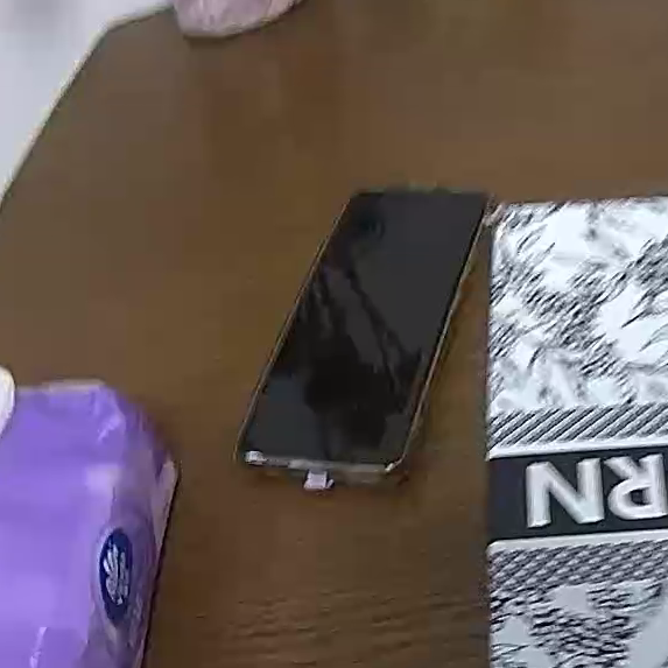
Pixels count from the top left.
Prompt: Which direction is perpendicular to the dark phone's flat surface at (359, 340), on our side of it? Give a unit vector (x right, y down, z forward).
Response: [-0.33, -0.65, -0.69]

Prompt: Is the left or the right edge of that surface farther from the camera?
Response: the left edge

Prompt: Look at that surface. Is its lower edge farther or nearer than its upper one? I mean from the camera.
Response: nearer

